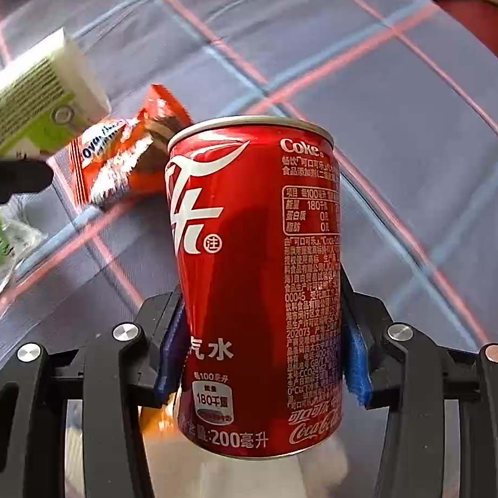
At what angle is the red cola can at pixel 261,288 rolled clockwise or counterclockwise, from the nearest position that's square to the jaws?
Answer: 1° counterclockwise
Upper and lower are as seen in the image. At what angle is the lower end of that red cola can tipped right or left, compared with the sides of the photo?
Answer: 1° right
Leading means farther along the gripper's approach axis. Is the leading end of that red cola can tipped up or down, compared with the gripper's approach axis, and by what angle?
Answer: 67° up
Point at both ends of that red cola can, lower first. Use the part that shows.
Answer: 266,458 and 258,115
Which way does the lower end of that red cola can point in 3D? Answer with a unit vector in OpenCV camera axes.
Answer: (0.02, 1.00, 0.05)
